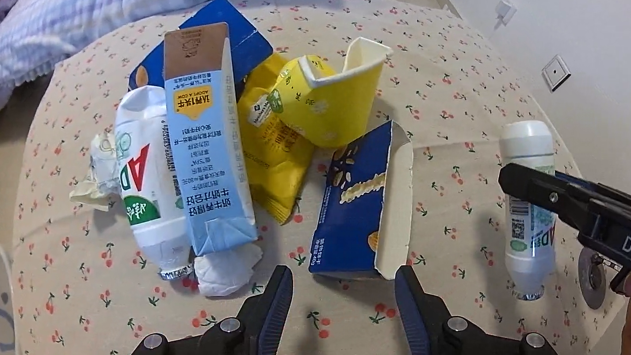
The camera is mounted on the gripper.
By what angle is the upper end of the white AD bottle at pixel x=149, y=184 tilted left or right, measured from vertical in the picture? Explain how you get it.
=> Ends: upper x=138, y=86; lower x=176, y=280
Result: 11° left
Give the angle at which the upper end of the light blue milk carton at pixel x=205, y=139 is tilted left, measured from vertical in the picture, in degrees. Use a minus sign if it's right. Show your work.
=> Ends: upper x=199, y=25; lower x=228, y=252
Result: 7
